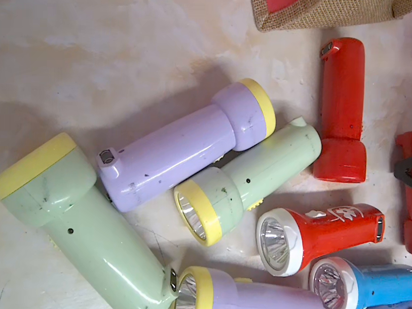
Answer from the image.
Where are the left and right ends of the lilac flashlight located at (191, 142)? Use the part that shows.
(107, 192) and (268, 96)
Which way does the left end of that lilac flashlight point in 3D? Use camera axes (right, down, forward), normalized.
(-0.84, 0.49, -0.24)
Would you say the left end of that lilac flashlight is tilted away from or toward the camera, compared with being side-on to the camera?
toward
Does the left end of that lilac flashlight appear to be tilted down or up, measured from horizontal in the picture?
down
